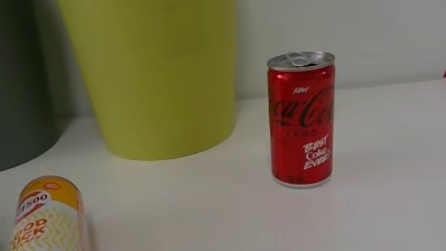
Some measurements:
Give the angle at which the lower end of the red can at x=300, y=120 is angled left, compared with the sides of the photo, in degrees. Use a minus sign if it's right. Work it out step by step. Ends: lower x=301, y=186; upper x=299, y=52
Result: -1
